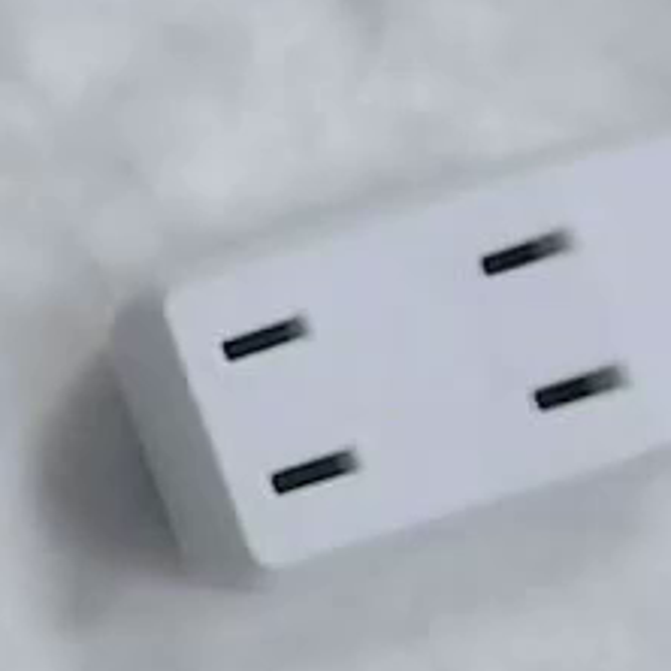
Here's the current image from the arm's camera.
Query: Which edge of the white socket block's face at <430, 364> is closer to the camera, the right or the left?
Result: Left
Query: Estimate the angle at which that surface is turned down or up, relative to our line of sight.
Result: Up by 14°
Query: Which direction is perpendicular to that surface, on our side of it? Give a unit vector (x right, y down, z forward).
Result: [0.27, -0.25, -0.93]
